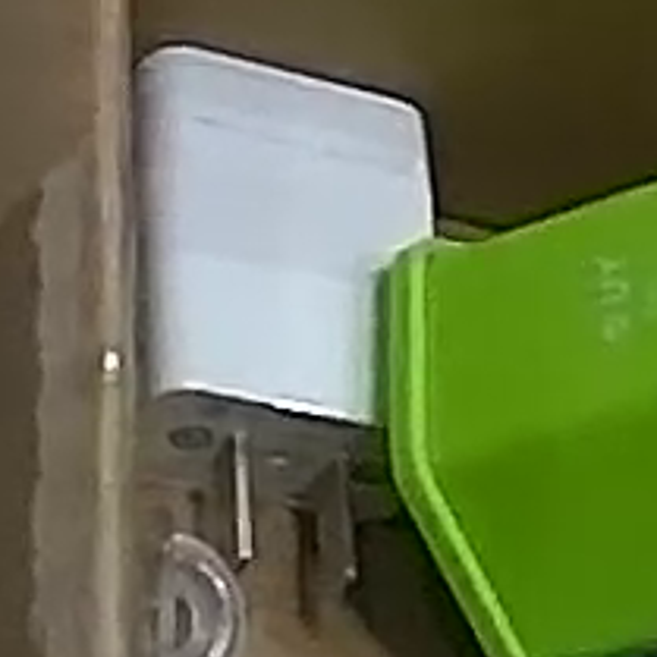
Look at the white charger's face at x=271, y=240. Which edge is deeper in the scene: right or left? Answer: the right edge
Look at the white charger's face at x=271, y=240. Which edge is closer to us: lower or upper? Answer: the lower edge
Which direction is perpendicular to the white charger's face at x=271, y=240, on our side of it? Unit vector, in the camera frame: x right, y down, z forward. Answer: x=0.41, y=-0.48, z=-0.77
